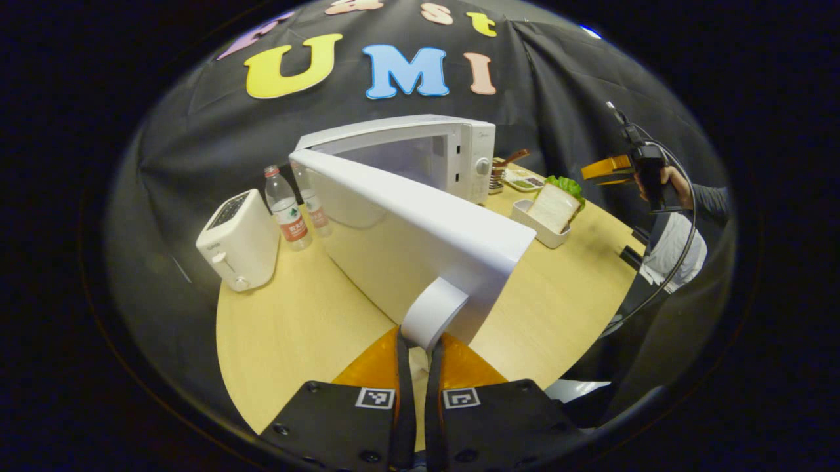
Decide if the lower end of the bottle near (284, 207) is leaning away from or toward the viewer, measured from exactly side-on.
Away
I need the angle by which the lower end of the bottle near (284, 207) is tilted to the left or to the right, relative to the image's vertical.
23° right
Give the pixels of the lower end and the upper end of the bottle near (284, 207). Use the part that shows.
(304, 248) and (269, 166)
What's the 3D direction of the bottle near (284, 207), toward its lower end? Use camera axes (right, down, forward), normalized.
(0.13, 0.84, 0.53)
